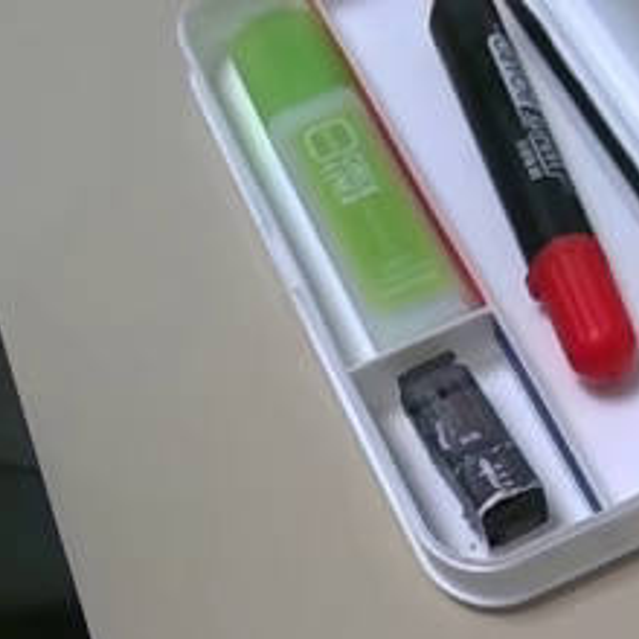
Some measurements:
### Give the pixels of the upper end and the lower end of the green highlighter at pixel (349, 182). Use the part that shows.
(264, 12) and (425, 333)

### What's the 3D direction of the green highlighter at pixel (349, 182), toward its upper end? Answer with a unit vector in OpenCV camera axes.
x=-0.30, y=-0.68, z=0.66

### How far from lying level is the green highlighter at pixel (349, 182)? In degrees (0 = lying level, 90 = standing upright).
0°

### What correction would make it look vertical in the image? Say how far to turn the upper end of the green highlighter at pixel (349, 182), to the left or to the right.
turn it right by 27°

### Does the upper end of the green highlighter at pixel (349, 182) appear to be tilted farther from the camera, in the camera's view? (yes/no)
yes

